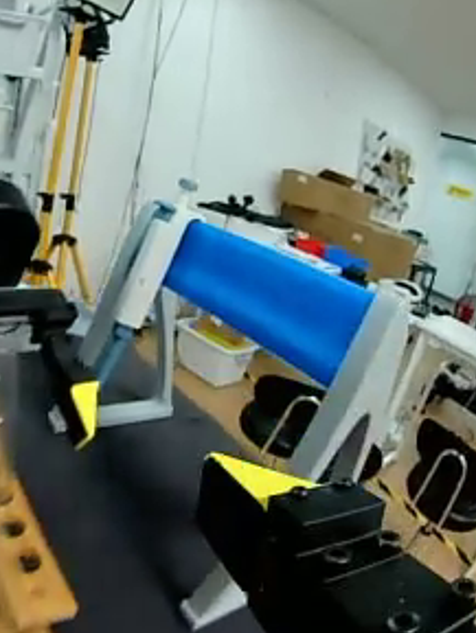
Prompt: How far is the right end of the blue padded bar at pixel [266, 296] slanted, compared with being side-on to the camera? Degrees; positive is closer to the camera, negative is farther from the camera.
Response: 40

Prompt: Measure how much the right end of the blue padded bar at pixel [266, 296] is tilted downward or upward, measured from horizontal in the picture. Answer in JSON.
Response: {"direction": "down", "degrees": 29}

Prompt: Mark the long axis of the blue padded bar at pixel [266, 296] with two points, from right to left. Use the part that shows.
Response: [351, 345] and [178, 249]

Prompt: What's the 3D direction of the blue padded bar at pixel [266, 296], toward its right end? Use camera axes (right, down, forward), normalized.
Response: x=0.66, y=0.41, z=-0.63

